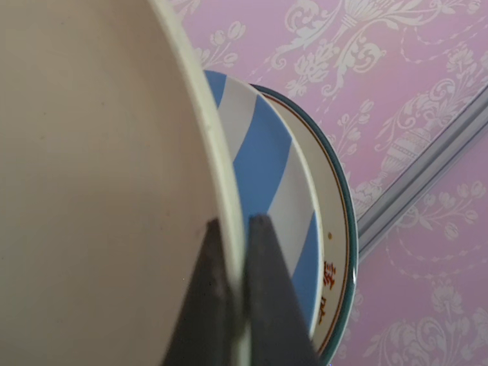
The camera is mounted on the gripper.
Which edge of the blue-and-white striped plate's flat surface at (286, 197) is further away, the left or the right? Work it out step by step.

Normal (right, down, forward): x=-0.65, y=-0.03, z=-0.76
Result: left

